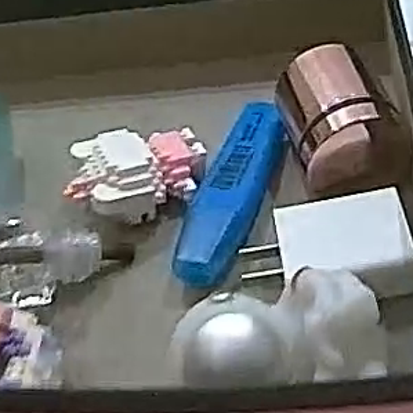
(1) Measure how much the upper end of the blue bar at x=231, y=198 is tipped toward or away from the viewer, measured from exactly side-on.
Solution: Away from the viewer by 41°
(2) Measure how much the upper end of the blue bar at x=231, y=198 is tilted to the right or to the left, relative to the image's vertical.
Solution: To the right by 24°
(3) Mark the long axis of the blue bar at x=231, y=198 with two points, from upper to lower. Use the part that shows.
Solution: x=272, y=102 and x=188, y=294
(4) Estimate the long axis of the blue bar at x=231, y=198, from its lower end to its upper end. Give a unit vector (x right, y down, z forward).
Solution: [0.32, -0.71, 0.63]
